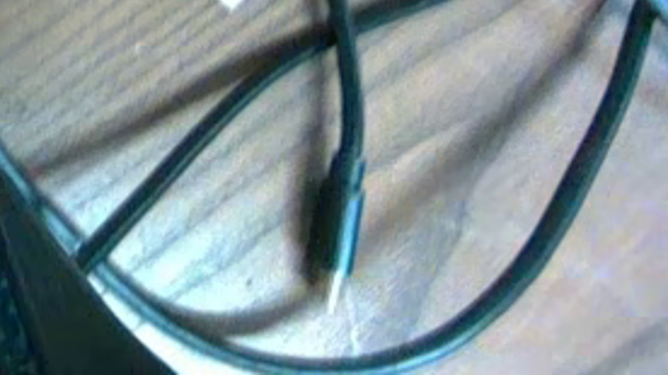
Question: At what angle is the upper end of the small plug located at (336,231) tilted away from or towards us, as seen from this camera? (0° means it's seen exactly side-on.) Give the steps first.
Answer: Ends: upper (346,157); lower (325,309)
Axis, lower to upper (right, down, forward): (0.19, -0.98, -0.09)
Result: 8 degrees towards us

